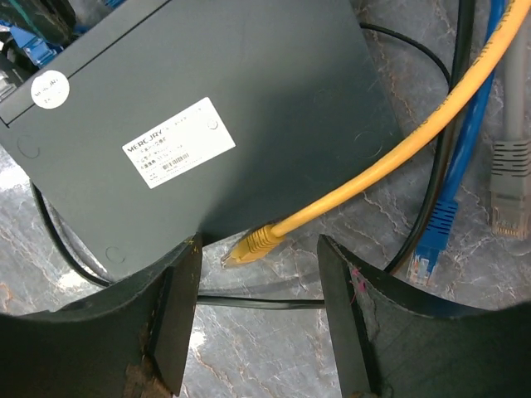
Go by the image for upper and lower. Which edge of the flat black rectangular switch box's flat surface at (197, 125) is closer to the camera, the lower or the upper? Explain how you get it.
Normal (right, down, forward): x=-0.17, y=0.38, z=-0.91
Result: The upper edge.
